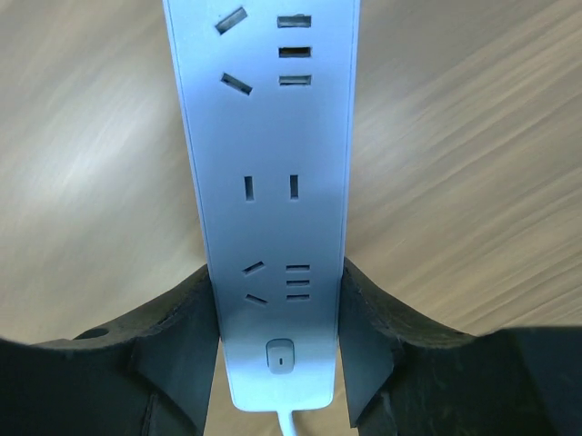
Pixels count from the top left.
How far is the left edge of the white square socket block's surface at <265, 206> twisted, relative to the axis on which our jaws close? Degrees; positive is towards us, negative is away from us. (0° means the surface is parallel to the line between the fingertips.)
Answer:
1
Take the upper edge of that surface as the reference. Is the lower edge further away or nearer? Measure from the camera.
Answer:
further away
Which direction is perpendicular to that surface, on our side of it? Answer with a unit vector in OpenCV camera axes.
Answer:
x=0.02, y=0.50, z=-0.87
